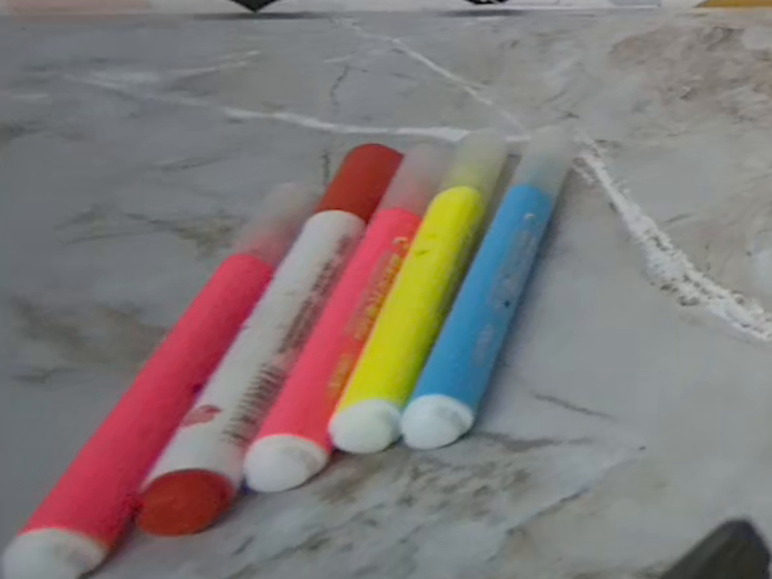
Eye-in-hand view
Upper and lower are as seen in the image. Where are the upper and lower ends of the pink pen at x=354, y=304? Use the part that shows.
x=434, y=142 and x=262, y=492
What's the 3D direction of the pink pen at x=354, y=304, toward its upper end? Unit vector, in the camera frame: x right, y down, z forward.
x=0.20, y=-0.63, z=0.75
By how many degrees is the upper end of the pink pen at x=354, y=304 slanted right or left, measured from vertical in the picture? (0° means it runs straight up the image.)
Right by 26 deg.
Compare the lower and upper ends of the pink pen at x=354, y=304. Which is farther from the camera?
The upper end.
